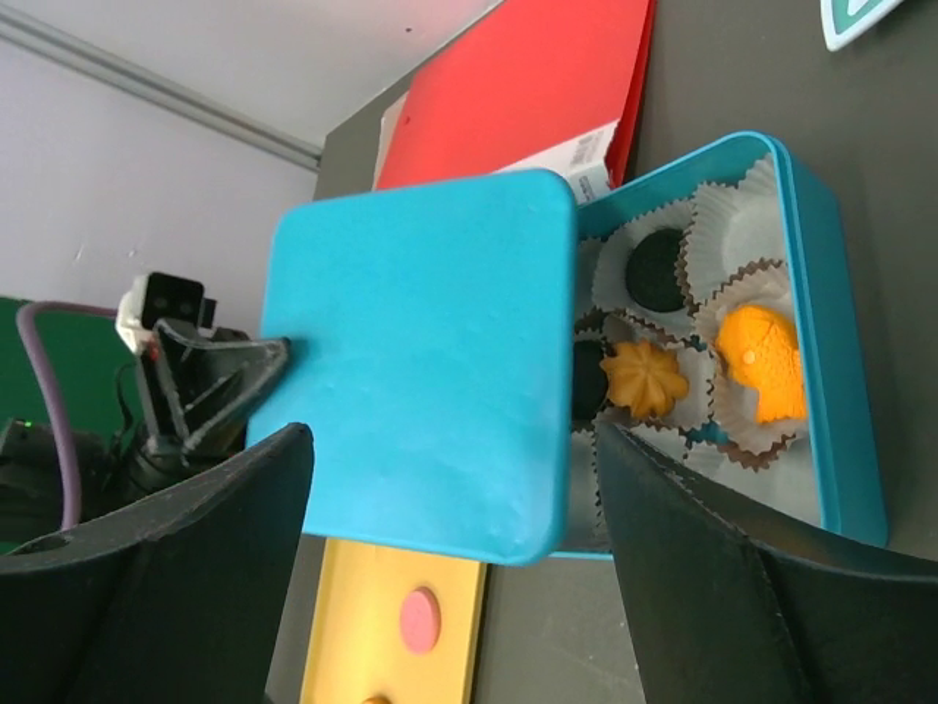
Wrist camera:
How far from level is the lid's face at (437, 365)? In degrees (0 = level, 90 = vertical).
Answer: 24 degrees
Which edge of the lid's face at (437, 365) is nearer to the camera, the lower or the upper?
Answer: lower
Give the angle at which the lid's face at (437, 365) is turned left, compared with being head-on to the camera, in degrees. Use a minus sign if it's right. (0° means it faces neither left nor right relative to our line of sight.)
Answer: 30
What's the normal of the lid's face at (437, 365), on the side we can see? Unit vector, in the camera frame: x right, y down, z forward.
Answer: [-0.45, -0.17, -0.87]
